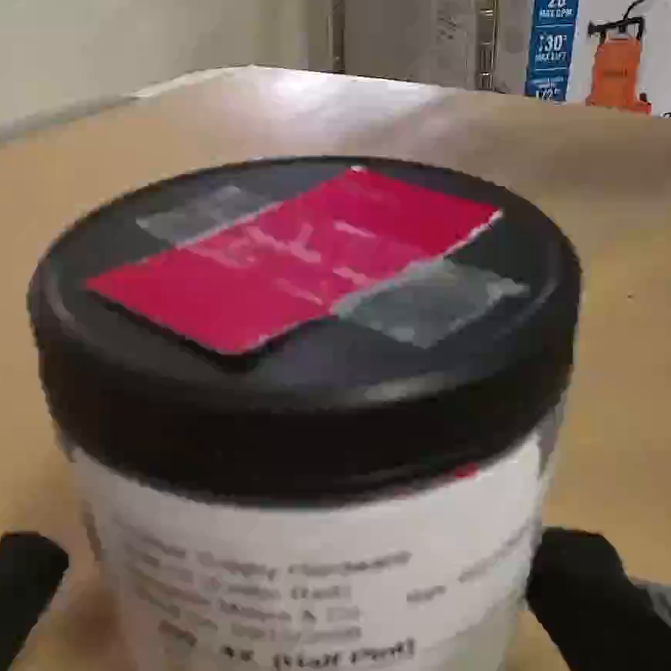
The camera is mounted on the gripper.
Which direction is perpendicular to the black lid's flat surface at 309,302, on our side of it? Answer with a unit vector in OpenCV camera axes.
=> x=0.05, y=-0.81, z=-0.59
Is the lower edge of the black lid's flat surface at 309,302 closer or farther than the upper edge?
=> Closer.
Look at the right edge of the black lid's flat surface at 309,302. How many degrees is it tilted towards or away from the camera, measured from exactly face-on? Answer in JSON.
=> {"direction": "away", "degrees": 3}
